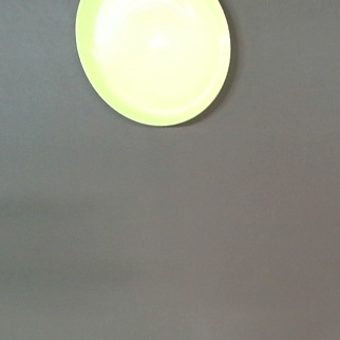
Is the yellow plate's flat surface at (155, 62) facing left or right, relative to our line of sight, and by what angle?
left by 16 deg
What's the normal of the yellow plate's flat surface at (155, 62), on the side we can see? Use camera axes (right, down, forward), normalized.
[-0.25, 0.17, -0.95]
